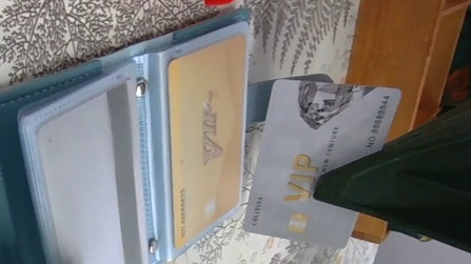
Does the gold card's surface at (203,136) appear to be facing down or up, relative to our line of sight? Down.
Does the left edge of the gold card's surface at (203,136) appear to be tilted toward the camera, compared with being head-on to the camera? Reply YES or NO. YES
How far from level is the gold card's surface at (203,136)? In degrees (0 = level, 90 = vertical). 2 degrees.
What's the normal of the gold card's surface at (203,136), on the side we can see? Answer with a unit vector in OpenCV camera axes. x=0.87, y=0.17, z=-0.46
